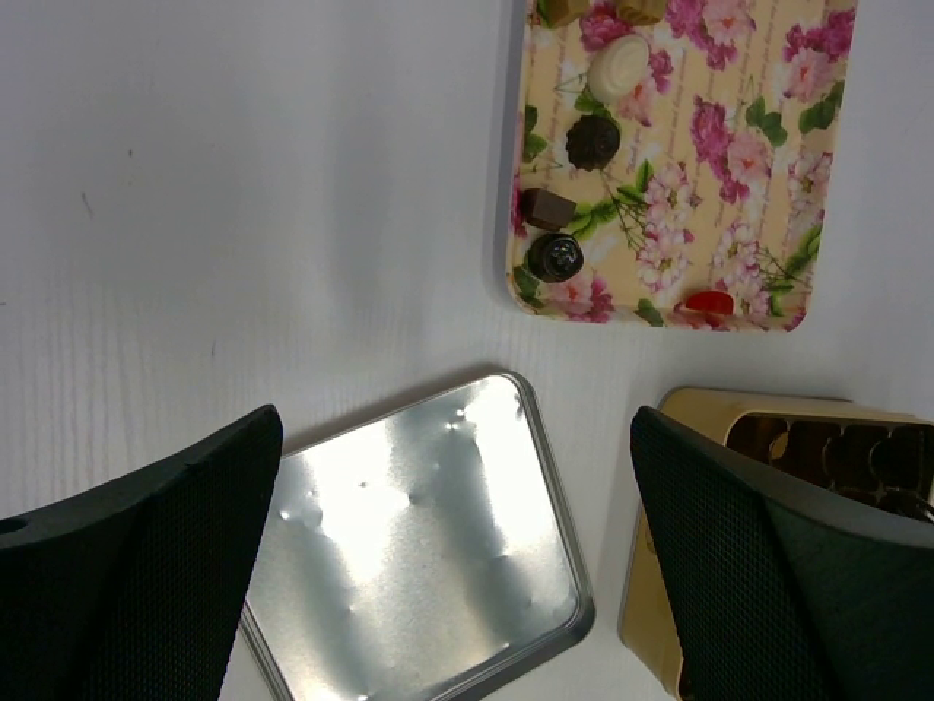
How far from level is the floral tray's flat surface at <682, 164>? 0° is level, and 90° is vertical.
0 deg
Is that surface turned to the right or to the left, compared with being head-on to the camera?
Right
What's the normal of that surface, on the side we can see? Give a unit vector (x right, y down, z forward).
[0.32, 0.15, -0.94]
